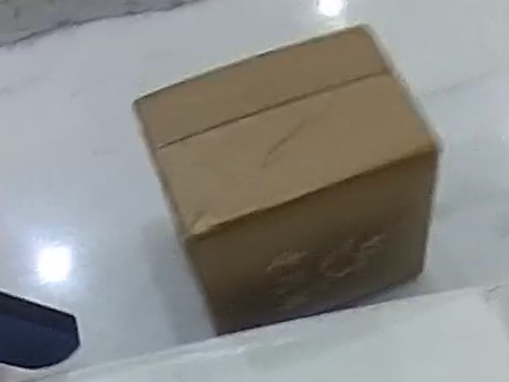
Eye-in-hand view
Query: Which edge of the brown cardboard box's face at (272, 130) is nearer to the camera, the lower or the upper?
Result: Lower
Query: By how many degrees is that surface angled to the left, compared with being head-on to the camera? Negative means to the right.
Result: 6
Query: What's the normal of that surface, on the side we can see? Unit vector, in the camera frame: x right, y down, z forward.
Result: (-0.11, -0.55, -0.83)
